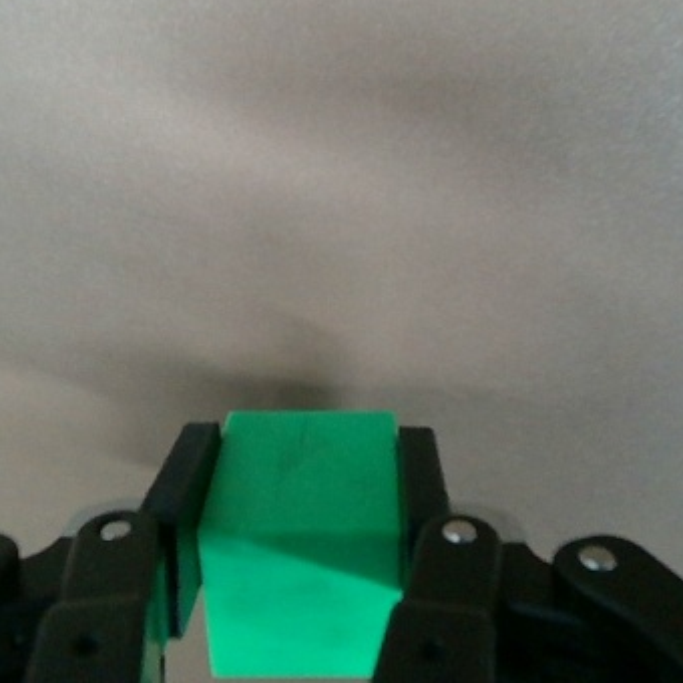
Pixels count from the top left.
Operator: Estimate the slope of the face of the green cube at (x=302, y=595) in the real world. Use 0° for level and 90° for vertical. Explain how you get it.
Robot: Normal (right, down, forward): (-0.02, 0.46, -0.89)
Up: (-0.04, 0.45, -0.89)
Result: 1°
